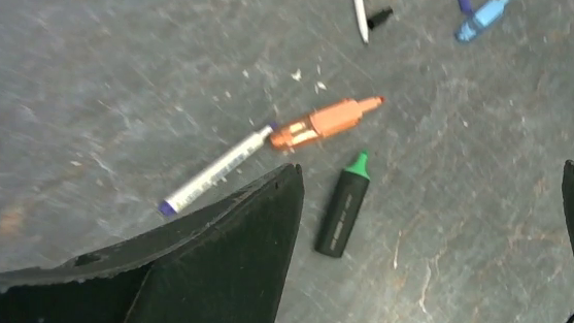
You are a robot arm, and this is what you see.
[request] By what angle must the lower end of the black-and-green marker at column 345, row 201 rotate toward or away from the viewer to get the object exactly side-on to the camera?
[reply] Turn it away from the viewer by 13°
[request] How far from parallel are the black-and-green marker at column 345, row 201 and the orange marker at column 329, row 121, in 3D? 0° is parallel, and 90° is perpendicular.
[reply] 42°
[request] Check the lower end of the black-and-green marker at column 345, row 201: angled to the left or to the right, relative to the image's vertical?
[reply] Left
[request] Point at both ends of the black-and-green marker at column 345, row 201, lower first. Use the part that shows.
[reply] column 326, row 254 and column 364, row 150
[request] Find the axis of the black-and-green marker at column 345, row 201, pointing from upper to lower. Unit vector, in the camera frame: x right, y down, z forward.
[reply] (-0.37, 0.89, -0.26)
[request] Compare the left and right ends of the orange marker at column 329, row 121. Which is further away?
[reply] Right
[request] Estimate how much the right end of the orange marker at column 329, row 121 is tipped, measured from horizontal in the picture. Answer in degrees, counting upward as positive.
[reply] 23
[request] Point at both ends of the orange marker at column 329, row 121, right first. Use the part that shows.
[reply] column 383, row 98 and column 272, row 145
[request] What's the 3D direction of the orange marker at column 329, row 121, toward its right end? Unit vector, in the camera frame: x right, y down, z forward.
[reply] (0.89, -0.40, 0.22)
